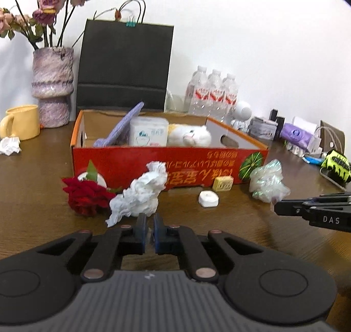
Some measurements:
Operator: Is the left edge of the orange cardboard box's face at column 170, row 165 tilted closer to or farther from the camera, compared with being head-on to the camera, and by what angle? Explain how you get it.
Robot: Normal (right, down, forward): (0.38, 0.50, -0.78)
Result: Closer to the camera by 24 degrees
